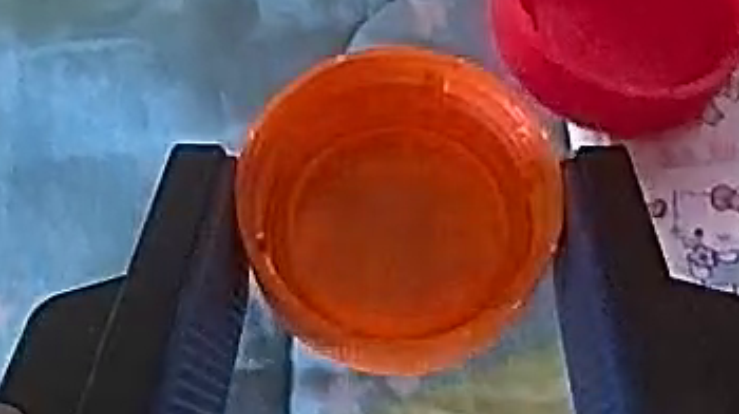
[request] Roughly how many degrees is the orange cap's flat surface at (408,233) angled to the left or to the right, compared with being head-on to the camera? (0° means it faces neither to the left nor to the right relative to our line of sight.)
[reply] right by 1°
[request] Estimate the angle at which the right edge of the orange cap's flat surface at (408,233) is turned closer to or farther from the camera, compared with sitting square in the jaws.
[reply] farther by 1°
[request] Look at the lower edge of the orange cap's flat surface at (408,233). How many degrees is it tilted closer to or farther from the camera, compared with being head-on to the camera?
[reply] closer by 3°
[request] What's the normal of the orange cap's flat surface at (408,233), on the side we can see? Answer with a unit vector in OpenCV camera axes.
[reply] (-0.01, -0.07, -1.00)
